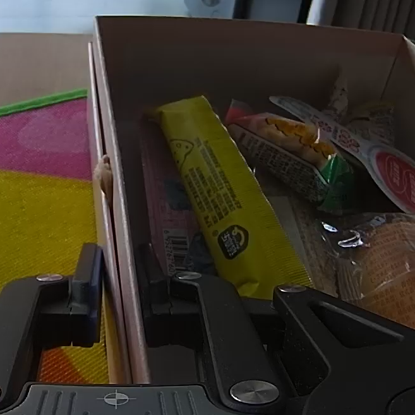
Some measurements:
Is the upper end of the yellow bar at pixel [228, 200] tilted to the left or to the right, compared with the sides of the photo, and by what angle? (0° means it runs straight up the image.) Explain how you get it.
Ends: upper [179, 97]; lower [275, 304]
Result: 25° to the left
